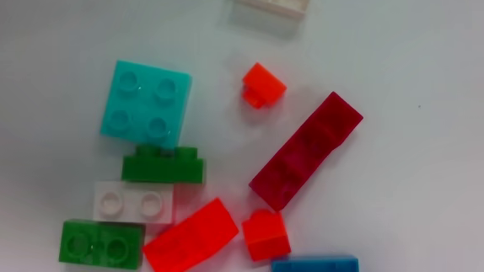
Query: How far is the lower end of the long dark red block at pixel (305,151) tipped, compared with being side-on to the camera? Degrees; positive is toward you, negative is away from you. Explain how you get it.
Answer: Ends: lower (261,198); upper (348,103)
Axis, upper to lower (right, down, forward): [-0.68, 0.73, -0.01]
Result: 4
